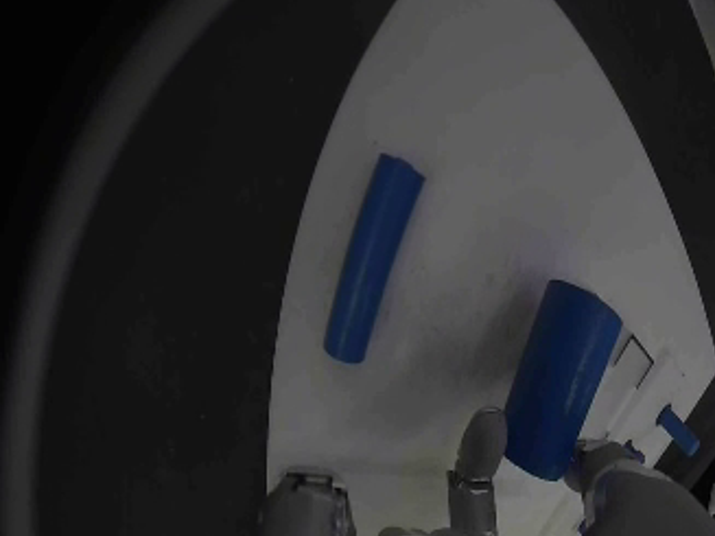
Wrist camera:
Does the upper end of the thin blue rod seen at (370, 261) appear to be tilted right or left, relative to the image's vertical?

Right.

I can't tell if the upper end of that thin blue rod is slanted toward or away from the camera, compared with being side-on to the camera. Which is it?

Toward.

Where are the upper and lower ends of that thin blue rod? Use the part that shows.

(409, 163) and (340, 360)

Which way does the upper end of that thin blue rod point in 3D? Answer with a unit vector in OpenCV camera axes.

x=0.35, y=-0.92, z=-0.18

